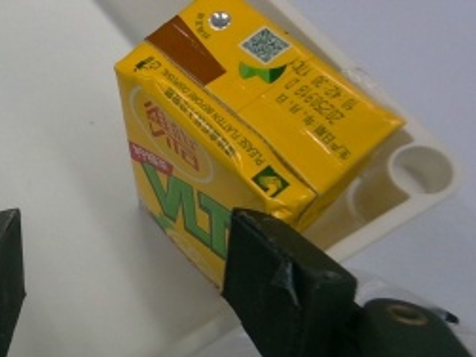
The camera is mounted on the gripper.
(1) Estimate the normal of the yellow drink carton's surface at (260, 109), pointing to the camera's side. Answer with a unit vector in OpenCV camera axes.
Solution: (0.11, -0.39, -0.91)
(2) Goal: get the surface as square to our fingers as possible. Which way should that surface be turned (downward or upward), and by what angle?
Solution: turn it 35° down
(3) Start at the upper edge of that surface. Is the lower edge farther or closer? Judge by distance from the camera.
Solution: closer
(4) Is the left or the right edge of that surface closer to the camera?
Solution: left
